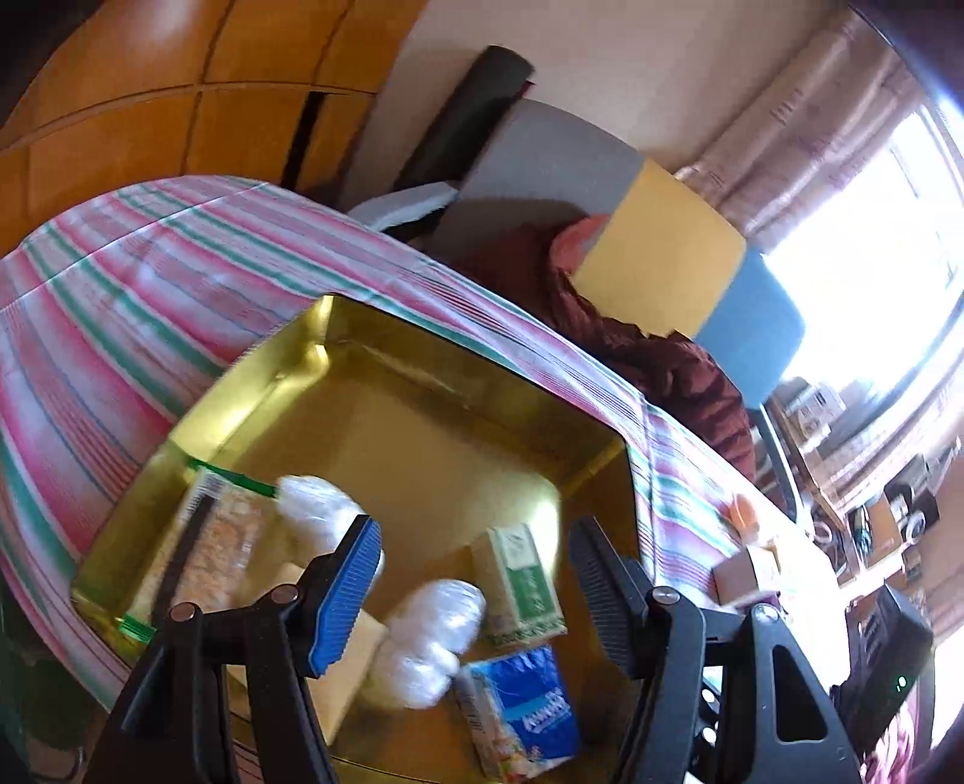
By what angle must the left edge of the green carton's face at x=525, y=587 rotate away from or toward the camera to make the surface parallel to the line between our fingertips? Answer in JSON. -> {"turn": "away", "degrees": 22}
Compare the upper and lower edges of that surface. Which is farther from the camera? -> upper
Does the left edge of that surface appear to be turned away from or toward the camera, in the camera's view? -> toward
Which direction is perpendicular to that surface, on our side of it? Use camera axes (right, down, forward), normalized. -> [0.40, -0.64, -0.66]
